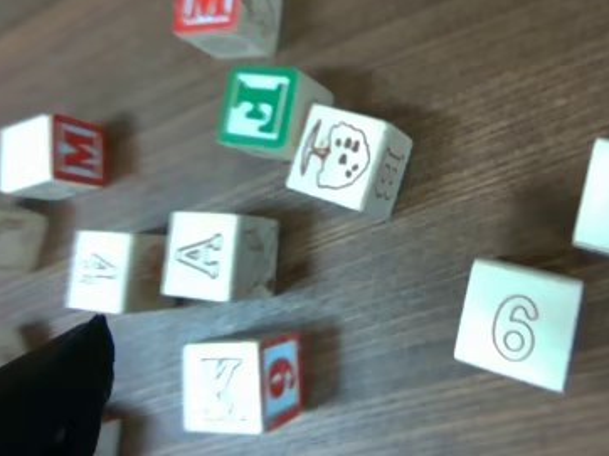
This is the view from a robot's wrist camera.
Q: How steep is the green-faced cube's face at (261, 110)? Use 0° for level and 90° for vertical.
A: 0°
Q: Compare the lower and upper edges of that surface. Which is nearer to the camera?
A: Lower
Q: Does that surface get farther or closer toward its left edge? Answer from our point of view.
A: Farther
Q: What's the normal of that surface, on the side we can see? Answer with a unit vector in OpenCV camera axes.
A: [-0.46, -0.08, -0.89]
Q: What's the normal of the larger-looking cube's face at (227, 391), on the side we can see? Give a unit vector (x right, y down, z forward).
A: [-0.42, 0.04, -0.90]
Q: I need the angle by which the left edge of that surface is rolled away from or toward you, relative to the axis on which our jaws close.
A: 18° away
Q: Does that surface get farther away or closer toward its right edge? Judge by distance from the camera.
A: Closer
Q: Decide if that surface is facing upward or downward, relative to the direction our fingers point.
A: Up
